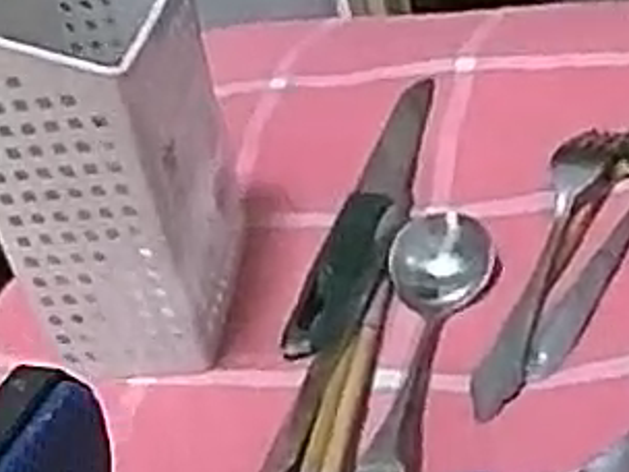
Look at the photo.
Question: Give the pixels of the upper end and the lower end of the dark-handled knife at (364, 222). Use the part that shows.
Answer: (430, 79) and (300, 365)

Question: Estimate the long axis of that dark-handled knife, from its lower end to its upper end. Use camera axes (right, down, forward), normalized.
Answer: [0.32, -0.65, 0.69]

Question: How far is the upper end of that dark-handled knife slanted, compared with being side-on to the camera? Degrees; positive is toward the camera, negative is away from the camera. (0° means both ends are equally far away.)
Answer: -46

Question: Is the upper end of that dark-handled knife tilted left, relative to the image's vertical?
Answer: no

